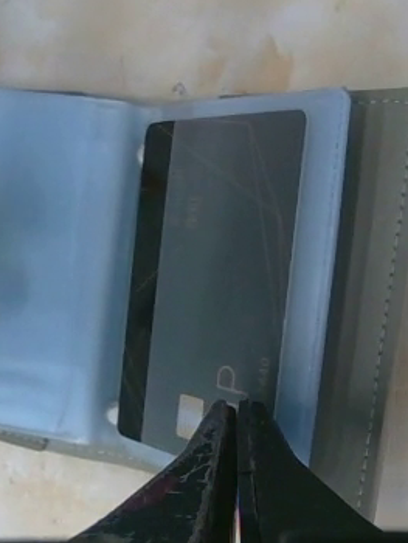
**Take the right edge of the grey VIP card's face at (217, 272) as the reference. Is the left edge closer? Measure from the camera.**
no

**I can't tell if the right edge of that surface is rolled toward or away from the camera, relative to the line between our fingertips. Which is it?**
toward

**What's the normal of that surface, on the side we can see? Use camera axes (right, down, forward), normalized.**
(-0.66, -0.07, -0.75)

